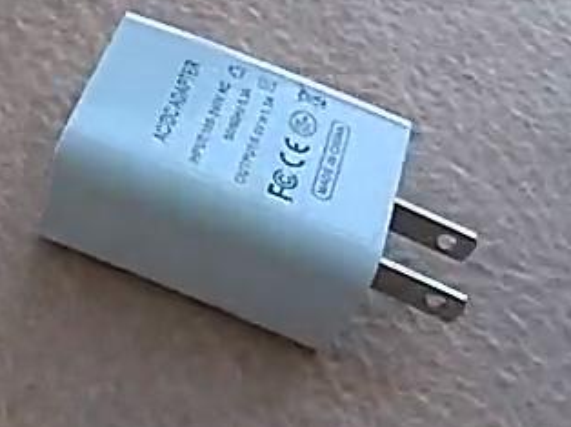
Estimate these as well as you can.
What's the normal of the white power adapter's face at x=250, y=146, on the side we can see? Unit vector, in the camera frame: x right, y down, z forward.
[0.31, -0.60, -0.74]

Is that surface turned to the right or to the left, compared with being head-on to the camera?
right

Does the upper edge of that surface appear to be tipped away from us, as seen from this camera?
yes

